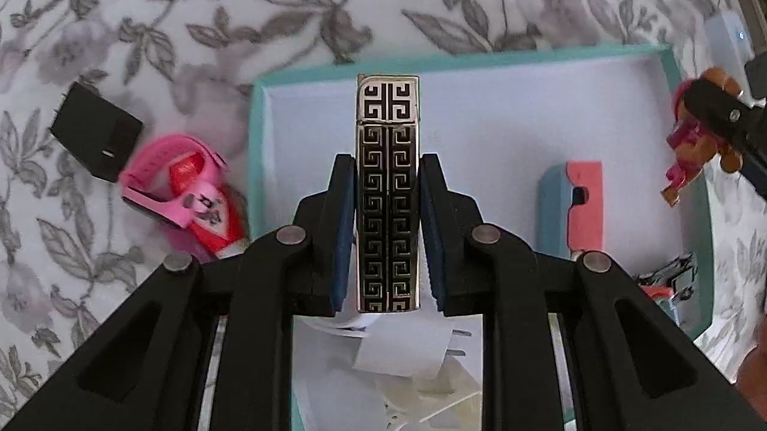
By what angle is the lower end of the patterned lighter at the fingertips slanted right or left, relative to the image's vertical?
2 degrees left
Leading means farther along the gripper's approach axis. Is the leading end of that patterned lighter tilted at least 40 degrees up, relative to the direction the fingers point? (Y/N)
Y
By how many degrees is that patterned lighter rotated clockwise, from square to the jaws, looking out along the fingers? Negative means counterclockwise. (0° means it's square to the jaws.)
2
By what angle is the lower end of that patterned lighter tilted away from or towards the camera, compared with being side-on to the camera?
8 degrees away
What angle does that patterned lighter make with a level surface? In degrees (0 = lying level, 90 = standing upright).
9 degrees
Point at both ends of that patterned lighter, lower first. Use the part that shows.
x=384, y=314 and x=391, y=74
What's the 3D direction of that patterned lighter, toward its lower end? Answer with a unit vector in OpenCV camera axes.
[-0.03, 0.98, 0.17]
